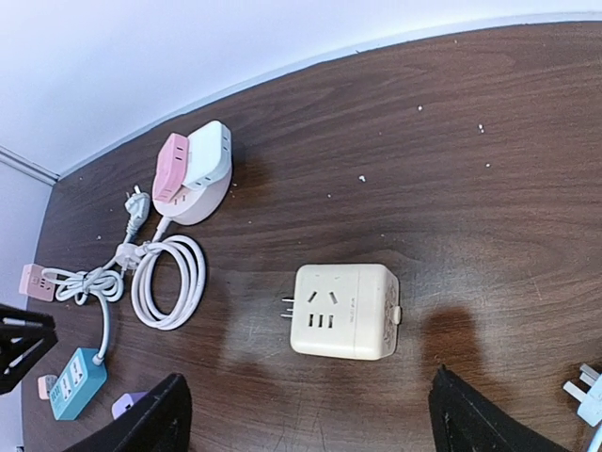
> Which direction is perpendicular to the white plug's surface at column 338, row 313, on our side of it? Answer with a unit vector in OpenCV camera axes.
(-0.45, -0.32, -0.83)
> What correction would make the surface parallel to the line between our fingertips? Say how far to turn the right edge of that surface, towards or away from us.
Turn it away from us by 25 deg.
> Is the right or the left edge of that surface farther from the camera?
The left edge.
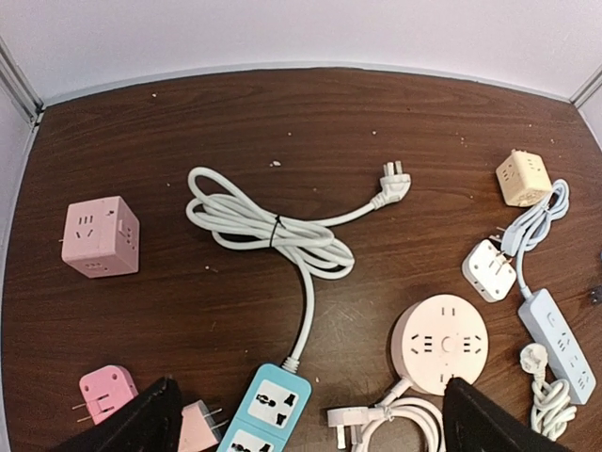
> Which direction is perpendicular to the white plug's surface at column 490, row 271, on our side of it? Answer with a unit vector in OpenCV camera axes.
(0.11, -0.40, -0.91)
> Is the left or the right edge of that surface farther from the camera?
The right edge.
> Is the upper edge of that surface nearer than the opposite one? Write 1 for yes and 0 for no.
0
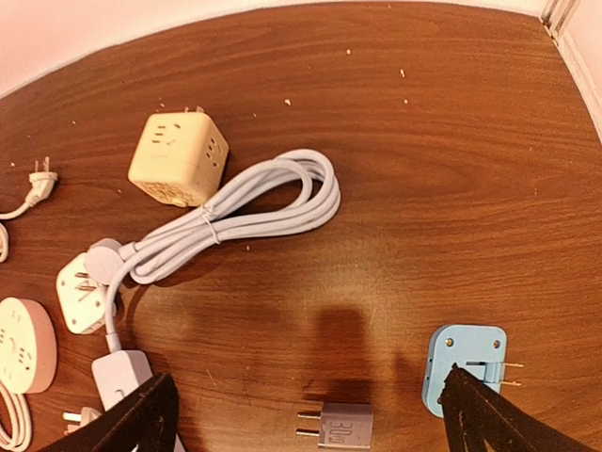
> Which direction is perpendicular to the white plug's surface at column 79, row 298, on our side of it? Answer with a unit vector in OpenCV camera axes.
(-0.13, -0.29, -0.95)
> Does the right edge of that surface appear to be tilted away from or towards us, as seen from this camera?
Towards us.
